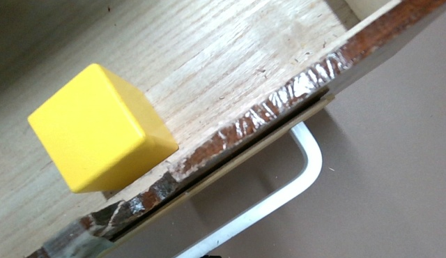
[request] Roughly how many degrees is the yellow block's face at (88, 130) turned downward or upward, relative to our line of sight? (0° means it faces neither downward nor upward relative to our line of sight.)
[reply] Upward by 10 degrees
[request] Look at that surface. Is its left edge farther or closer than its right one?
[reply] Farther
